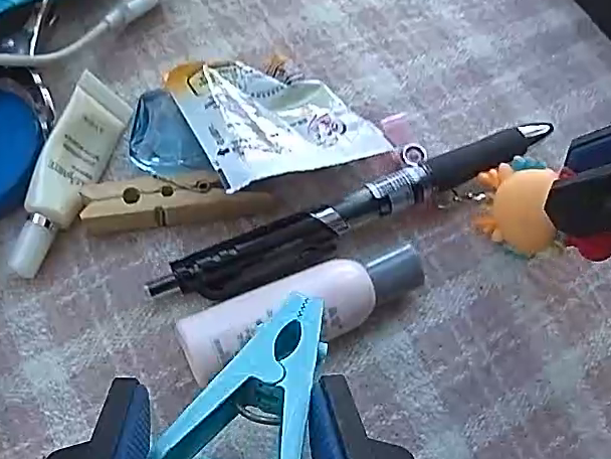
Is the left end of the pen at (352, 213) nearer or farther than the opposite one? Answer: nearer
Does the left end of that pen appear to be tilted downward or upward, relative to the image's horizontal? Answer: downward
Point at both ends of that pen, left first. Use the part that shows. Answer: (152, 302) and (550, 122)
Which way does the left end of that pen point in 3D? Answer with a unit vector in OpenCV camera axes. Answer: [-0.88, 0.39, -0.25]
